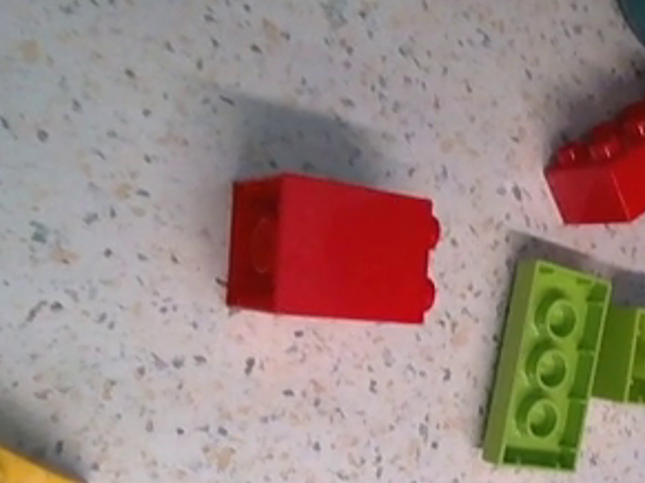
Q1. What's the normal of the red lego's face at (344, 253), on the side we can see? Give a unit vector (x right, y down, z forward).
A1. x=0.40, y=-0.02, z=-0.92

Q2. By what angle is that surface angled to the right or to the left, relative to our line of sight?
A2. 25° right

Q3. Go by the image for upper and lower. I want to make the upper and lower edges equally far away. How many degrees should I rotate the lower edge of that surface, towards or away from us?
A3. 0°

